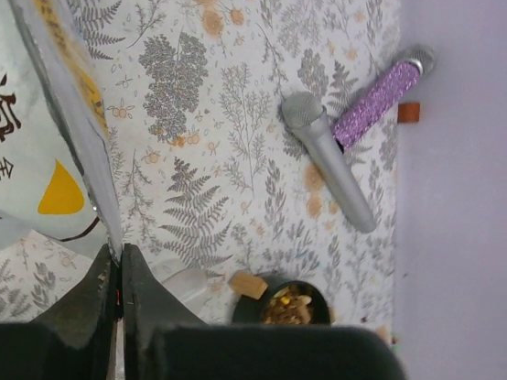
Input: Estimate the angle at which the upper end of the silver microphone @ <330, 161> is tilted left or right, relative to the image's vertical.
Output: Left by 29 degrees
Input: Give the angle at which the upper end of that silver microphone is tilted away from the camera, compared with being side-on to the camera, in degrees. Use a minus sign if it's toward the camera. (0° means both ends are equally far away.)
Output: -36
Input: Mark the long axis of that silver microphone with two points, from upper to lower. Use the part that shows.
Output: <292, 94> and <369, 232>
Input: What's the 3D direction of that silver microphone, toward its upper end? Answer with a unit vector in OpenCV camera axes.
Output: [-0.46, -0.70, -0.54]
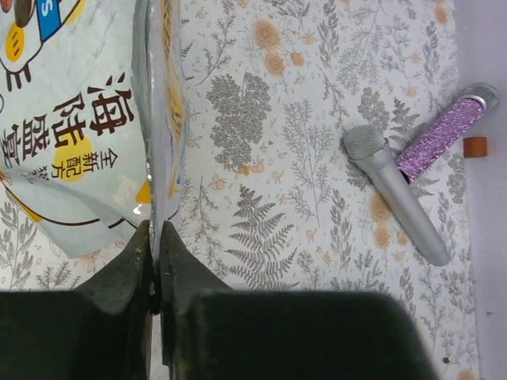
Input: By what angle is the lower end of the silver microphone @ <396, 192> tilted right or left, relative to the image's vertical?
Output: Right by 32 degrees
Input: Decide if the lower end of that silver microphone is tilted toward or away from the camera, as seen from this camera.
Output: Away
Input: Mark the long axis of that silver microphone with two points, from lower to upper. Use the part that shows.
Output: <442, 265> and <355, 127>
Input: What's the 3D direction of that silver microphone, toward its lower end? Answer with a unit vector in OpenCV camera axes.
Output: [0.55, 0.74, 0.39]
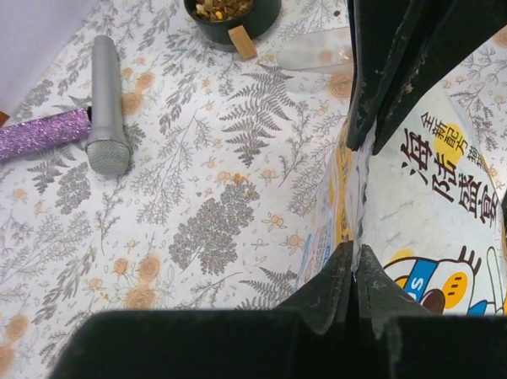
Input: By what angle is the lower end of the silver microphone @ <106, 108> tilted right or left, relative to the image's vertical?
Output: Right by 1 degree
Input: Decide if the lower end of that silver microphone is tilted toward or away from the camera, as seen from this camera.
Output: Toward
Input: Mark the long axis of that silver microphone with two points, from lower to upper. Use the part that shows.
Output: <108, 175> and <105, 36>
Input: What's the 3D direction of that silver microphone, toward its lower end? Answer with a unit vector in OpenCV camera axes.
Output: [0.18, 0.83, -0.53]
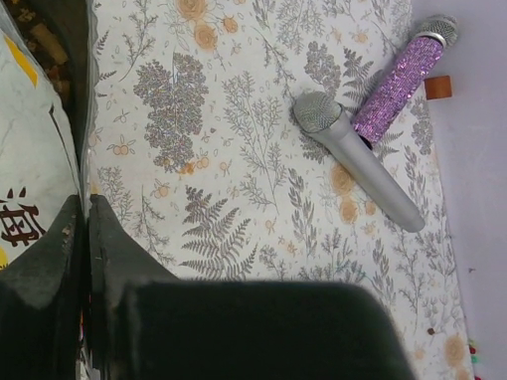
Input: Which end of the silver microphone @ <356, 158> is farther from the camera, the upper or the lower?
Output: Lower
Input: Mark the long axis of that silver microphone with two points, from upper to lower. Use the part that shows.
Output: <301, 94> and <418, 230>
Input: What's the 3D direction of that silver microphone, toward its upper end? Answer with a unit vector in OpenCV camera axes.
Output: [-0.57, -0.60, -0.56]
